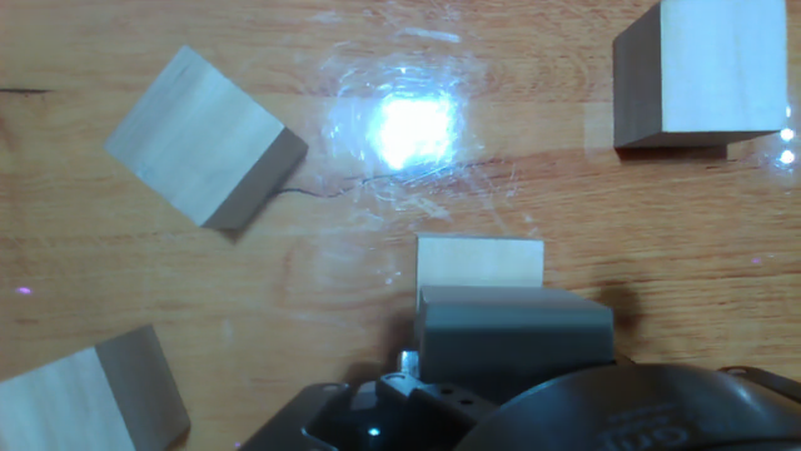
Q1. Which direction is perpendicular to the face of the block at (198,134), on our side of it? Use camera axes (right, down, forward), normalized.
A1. (-0.02, 0.00, -1.00)

